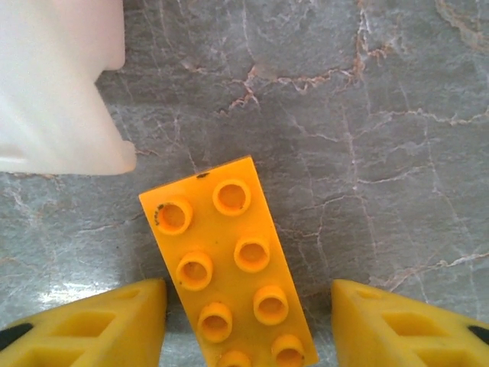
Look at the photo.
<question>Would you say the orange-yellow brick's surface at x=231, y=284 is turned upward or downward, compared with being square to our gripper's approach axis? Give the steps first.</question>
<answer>Normal (right, down, forward): (-0.02, 0.16, -0.99)
Fingers: (0.01, -0.44, 0.90)
Result: upward</answer>
